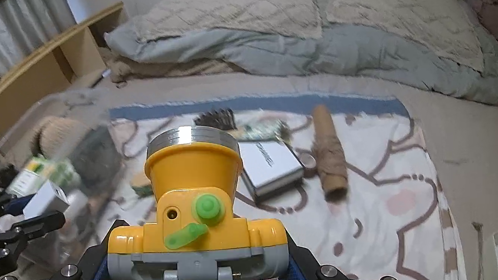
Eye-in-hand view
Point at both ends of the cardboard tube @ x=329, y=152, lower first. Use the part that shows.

x=336, y=200 and x=318, y=105

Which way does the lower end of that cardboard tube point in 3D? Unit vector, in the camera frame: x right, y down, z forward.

[-0.05, 0.74, -0.67]

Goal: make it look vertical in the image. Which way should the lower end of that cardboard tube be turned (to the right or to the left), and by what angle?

Turn it 11° left.

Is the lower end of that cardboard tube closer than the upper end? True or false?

True.

